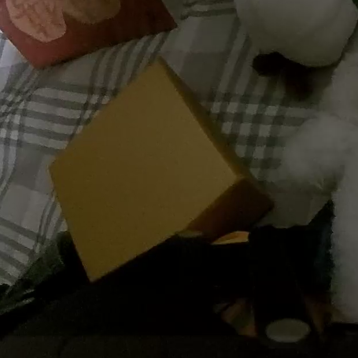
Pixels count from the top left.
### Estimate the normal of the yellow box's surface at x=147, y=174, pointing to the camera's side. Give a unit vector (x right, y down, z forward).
(-0.54, -0.34, -0.77)

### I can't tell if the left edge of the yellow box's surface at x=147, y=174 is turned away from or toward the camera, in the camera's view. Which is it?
Away from the camera

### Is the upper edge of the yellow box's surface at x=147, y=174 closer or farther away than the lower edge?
Farther away

